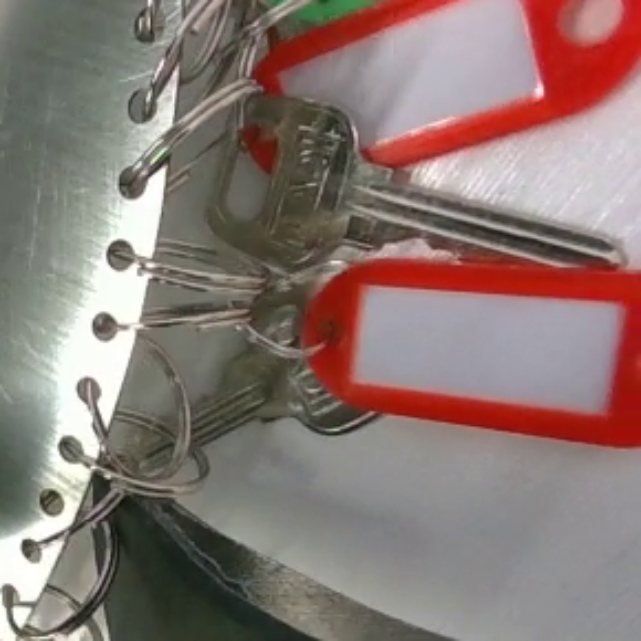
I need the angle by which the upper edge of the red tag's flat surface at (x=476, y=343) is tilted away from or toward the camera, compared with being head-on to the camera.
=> 7° toward
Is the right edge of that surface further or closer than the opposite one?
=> closer
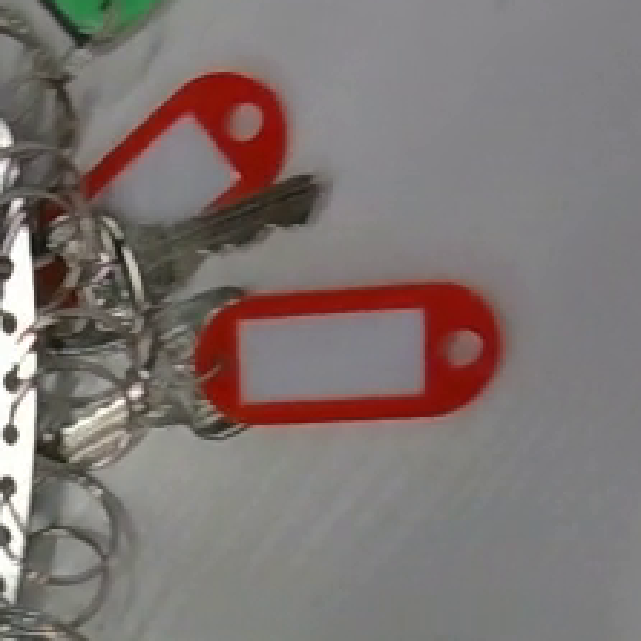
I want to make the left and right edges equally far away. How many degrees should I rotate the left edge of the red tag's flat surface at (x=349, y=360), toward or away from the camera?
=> turn it 3° toward the camera
